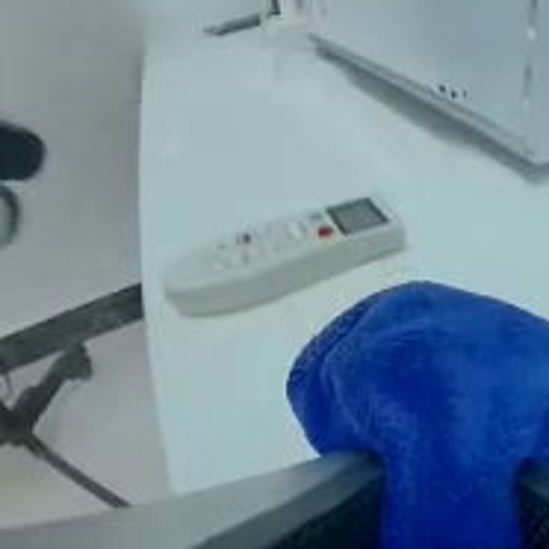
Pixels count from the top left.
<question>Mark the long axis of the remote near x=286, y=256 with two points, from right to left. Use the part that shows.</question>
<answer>x=401, y=219 and x=165, y=296</answer>
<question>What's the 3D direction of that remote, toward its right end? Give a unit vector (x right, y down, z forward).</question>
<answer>[0.95, -0.32, 0.00]</answer>
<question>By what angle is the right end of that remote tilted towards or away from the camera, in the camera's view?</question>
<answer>Away from the camera by 3°</answer>
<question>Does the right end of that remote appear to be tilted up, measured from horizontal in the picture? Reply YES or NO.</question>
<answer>YES</answer>
